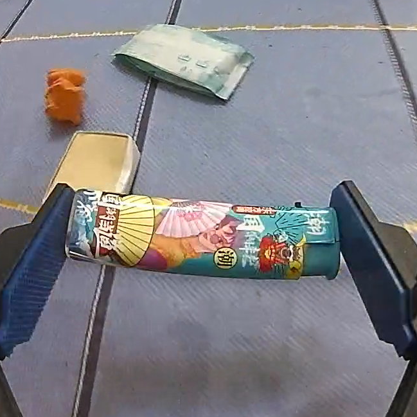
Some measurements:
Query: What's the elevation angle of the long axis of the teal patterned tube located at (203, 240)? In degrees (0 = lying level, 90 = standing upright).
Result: 10°
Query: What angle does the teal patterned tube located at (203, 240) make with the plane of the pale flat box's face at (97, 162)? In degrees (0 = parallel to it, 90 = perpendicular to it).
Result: 7°
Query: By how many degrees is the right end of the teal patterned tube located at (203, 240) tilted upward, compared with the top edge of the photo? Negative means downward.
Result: -5
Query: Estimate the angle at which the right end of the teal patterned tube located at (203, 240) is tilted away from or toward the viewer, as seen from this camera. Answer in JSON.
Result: {"direction": "none", "degrees": 0}
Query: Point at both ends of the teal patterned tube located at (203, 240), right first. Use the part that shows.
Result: (340, 245) and (68, 222)
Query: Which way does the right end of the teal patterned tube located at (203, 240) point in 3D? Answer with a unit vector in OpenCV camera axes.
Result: x=1.00, y=0.09, z=0.00
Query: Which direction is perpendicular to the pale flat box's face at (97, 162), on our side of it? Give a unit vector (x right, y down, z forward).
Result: x=-0.08, y=-0.47, z=-0.88
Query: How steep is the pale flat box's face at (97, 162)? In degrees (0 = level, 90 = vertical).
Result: 3°
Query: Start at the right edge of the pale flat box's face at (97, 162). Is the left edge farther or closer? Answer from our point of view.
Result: farther
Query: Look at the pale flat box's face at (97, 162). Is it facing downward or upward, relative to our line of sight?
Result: up
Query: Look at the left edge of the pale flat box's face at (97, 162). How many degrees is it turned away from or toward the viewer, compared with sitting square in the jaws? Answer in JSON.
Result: {"direction": "away", "degrees": 6}
